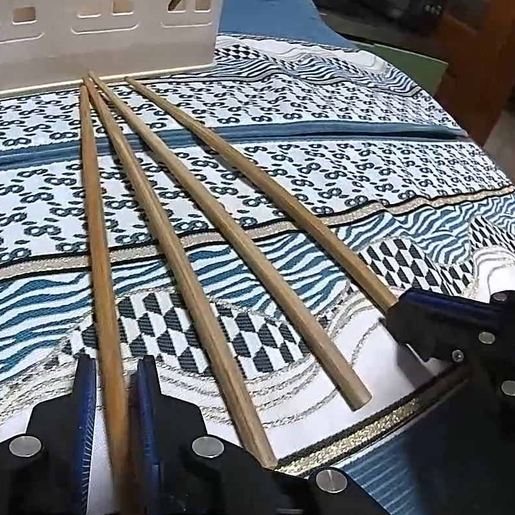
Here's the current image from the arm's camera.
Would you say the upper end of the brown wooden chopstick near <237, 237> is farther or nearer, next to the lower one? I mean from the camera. farther
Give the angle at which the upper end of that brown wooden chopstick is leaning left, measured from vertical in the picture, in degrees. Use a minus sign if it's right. 40
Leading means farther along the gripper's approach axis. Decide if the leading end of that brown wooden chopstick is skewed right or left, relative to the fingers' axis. left
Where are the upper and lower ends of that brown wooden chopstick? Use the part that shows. <95, 82> and <362, 405>
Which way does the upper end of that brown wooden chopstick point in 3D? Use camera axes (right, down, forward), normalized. (-0.60, -0.73, 0.33)
